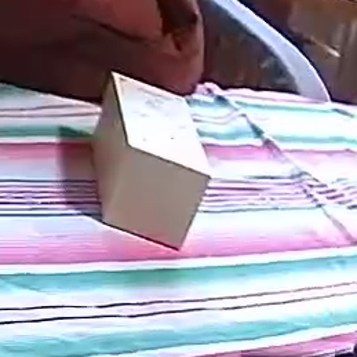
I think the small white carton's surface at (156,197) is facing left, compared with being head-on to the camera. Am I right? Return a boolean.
False
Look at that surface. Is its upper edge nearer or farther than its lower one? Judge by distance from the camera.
Nearer.
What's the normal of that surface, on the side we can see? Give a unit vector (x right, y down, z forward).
[0.15, 0.47, -0.87]
